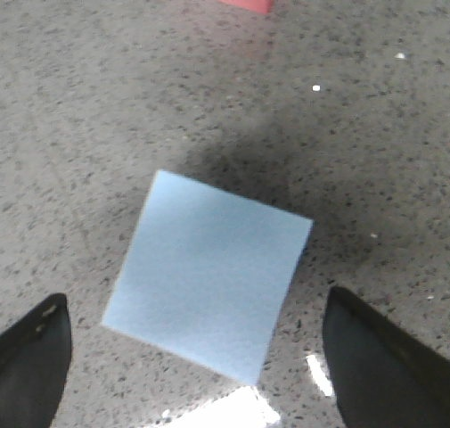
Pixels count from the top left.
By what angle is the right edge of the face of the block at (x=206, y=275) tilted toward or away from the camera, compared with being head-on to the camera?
7 degrees toward
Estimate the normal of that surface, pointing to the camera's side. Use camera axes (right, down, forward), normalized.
x=-0.08, y=-0.10, z=-0.99
